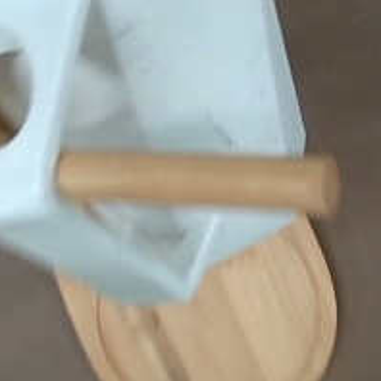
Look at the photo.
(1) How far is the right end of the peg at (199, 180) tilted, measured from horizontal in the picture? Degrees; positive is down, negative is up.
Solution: 3
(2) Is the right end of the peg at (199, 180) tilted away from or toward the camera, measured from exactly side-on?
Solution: toward
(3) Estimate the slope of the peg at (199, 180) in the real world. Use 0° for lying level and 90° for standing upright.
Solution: 22°
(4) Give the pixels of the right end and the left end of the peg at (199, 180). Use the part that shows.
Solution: (339, 187) and (56, 174)
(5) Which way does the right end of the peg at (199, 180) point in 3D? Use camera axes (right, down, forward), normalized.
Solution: [0.89, 0.05, -0.45]
